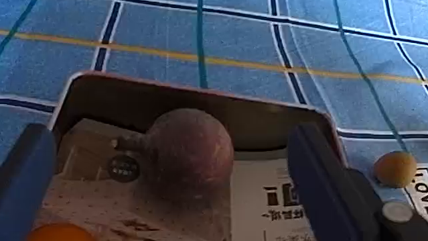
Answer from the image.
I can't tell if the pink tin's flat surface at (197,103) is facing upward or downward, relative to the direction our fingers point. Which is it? downward
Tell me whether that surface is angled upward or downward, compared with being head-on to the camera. downward
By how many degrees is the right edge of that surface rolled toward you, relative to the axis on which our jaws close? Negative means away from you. 6
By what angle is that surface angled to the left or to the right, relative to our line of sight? 4° to the left
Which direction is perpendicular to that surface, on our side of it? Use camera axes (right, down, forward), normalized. x=-0.02, y=0.69, z=-0.72
